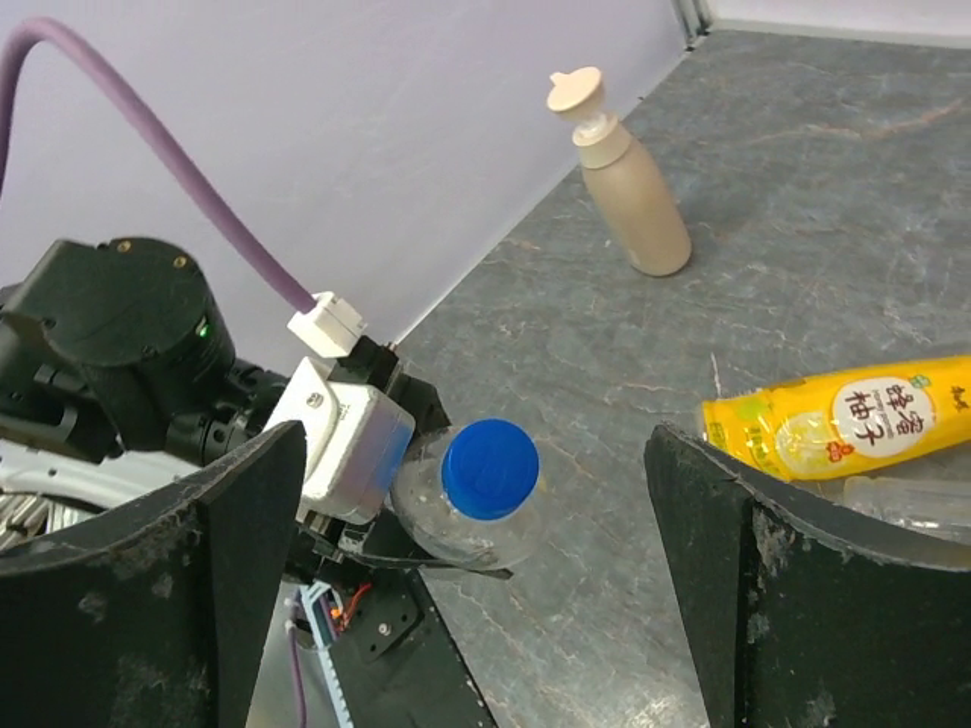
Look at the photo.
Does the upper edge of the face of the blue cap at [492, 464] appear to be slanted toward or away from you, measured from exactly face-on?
away
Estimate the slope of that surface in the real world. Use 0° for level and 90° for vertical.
37°
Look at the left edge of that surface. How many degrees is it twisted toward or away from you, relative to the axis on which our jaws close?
away by 1°
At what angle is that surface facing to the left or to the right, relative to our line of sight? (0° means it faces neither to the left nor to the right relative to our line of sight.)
0°
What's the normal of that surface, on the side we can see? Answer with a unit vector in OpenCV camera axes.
(-0.01, -0.31, -0.95)
